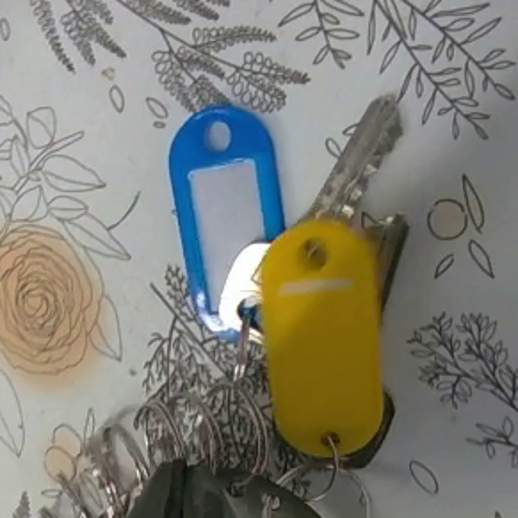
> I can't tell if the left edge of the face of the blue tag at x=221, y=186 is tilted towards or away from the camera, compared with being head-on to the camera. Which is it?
Away.
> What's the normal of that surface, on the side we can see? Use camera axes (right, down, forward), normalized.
x=-0.27, y=0.15, z=-0.95
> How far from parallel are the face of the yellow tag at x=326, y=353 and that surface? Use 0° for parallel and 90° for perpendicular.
5 degrees.
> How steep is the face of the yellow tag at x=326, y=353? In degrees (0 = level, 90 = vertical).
11 degrees.
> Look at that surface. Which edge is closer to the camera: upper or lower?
Upper.
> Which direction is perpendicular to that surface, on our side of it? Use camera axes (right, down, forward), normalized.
x=-0.19, y=0.19, z=-0.96
